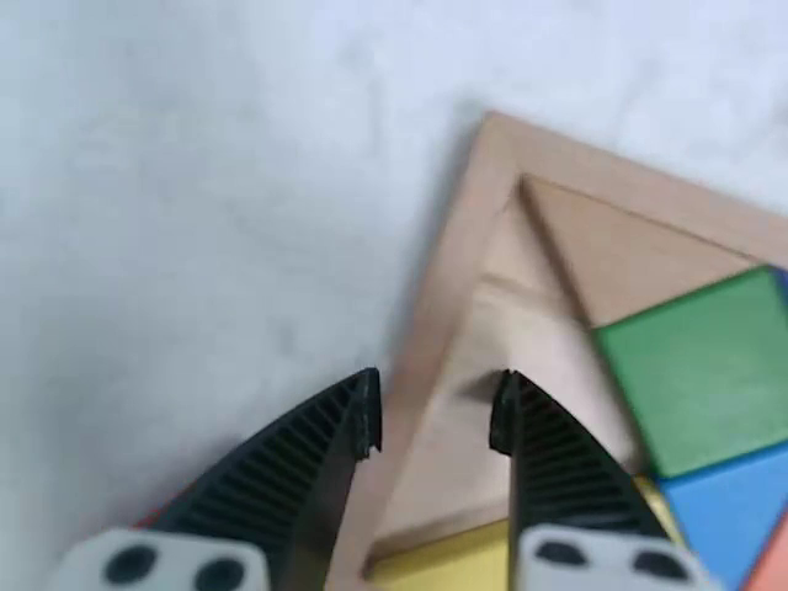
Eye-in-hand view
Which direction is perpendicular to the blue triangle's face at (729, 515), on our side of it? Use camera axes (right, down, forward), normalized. (-0.07, 0.22, -0.97)
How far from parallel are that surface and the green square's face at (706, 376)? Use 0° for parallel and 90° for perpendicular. 3 degrees.
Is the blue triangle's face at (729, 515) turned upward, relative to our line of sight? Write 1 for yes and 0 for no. 0
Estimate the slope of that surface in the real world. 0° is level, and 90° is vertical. 3 degrees.
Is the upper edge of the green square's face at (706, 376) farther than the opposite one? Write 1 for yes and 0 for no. 0
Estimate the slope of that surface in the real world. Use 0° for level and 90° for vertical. 2 degrees.
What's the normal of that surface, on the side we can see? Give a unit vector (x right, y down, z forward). (-0.11, 0.25, -0.96)
